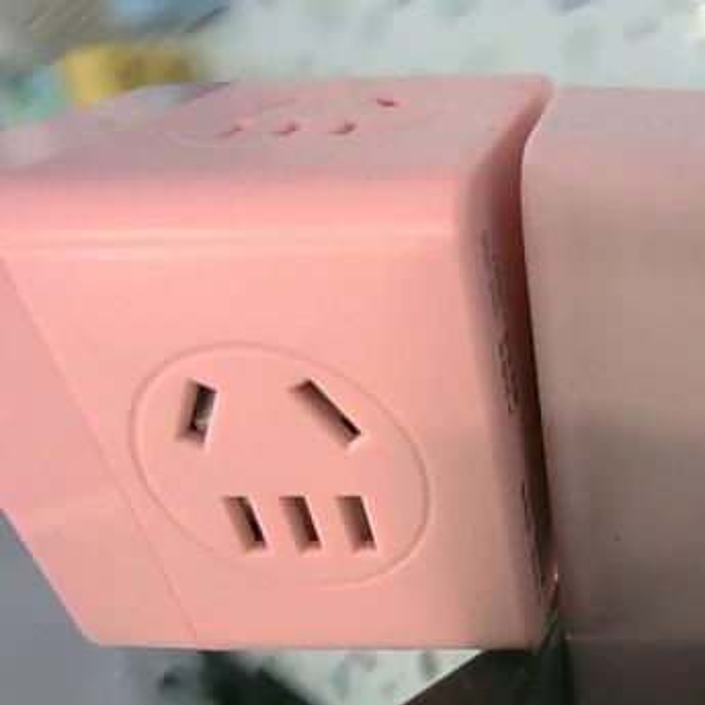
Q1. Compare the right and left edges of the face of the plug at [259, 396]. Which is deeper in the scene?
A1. Left.

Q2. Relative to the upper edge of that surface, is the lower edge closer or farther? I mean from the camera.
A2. Farther.

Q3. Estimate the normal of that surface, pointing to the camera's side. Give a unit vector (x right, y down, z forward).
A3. x=-0.29, y=0.44, z=-0.85

